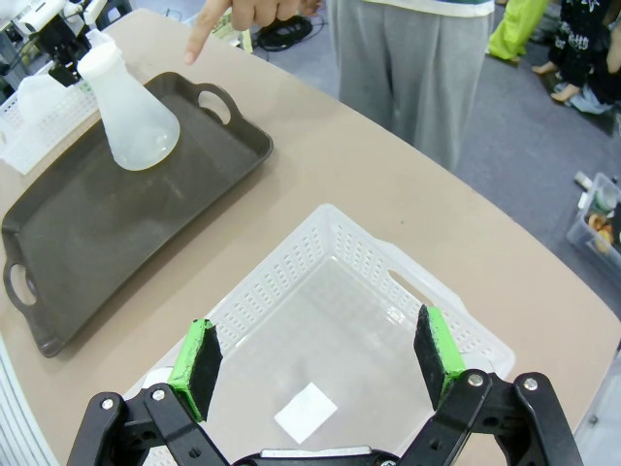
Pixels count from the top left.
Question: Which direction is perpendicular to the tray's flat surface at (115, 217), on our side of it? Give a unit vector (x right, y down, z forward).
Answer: (-0.08, -0.44, -0.89)

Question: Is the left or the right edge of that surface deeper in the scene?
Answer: Left

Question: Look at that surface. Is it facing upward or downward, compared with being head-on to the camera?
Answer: Up

